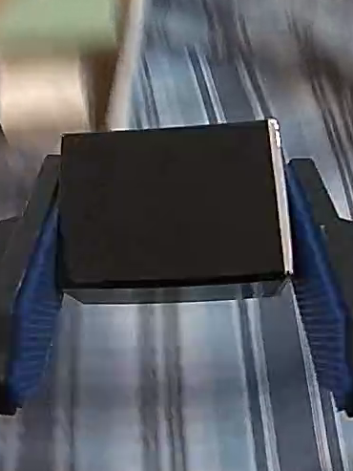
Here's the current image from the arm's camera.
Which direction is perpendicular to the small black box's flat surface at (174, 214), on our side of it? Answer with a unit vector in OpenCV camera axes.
x=-0.04, y=-0.20, z=-0.98
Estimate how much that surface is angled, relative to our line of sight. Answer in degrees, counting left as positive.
3
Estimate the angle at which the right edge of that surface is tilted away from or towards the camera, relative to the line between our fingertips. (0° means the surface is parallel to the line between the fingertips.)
Towards by 3 degrees.
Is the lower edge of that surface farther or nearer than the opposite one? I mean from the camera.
Nearer.
